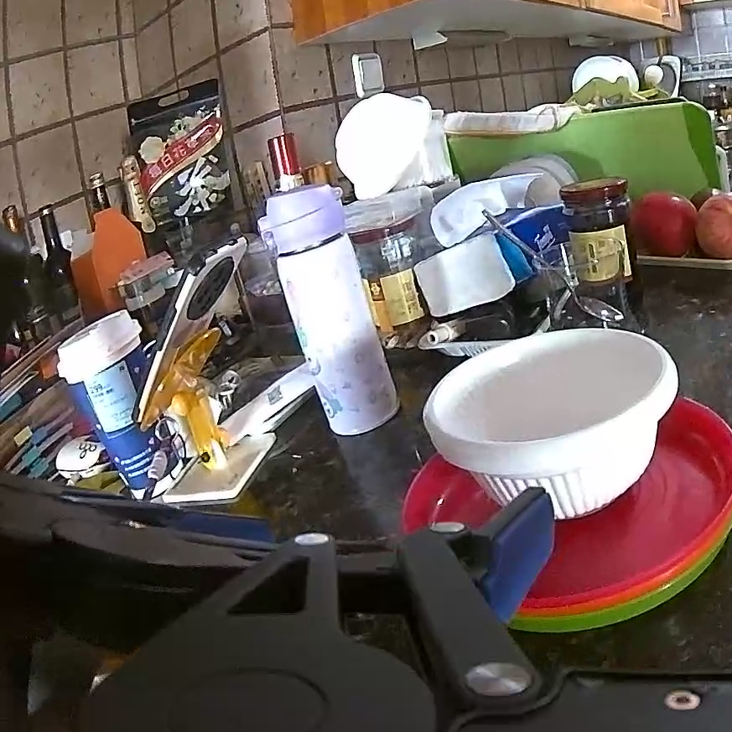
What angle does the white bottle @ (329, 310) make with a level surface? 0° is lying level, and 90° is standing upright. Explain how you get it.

Ends: lower (370, 430); upper (297, 188)
Axis, upper to lower (right, down, forward): (0.31, 0.90, 0.32)
Up: (-0.30, -0.89, -0.34)
Result: 89°

